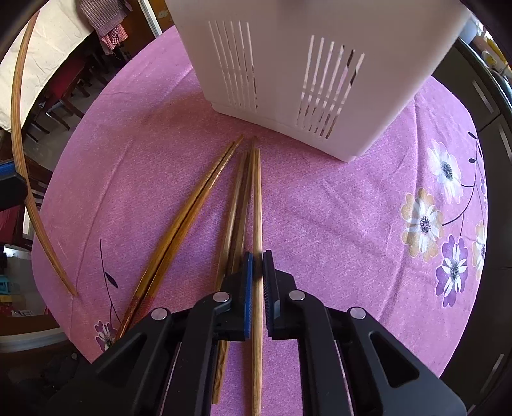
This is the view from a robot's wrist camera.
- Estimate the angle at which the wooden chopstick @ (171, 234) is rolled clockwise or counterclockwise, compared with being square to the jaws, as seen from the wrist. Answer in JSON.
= {"direction": "clockwise", "degrees": 34}
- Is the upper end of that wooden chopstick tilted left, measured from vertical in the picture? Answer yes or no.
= no
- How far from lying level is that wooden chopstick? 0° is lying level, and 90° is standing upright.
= 1°
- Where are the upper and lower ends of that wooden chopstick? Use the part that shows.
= (239, 133) and (118, 341)
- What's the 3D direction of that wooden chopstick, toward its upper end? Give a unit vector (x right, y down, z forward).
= [0.52, -0.84, 0.17]
